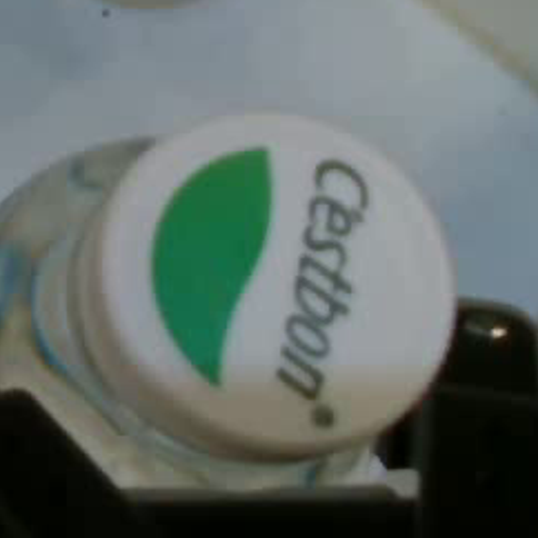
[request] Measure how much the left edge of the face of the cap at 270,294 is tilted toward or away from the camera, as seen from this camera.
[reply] toward the camera by 11°
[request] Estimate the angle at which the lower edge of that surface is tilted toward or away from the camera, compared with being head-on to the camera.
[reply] toward the camera by 17°
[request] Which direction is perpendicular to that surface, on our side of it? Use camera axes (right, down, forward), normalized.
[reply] (0.18, -0.31, -0.94)
